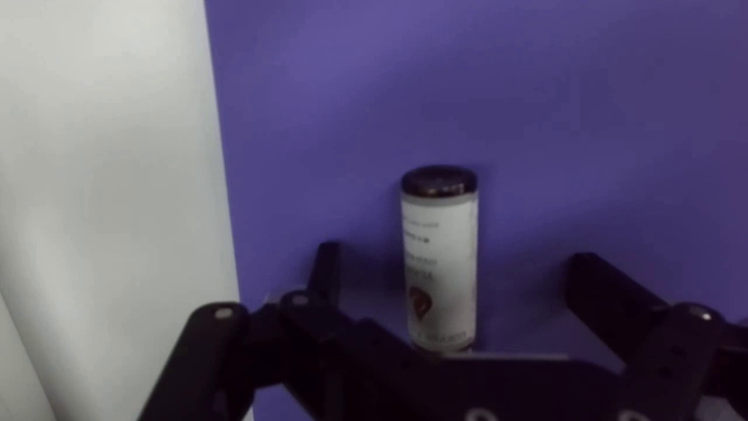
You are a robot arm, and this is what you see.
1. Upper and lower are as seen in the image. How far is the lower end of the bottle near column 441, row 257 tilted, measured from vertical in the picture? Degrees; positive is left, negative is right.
1
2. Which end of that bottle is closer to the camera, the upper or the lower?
The upper end.
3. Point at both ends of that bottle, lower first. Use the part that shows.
column 440, row 354 and column 442, row 165
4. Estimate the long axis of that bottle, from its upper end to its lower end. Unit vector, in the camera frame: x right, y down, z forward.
[0.05, 0.93, 0.37]
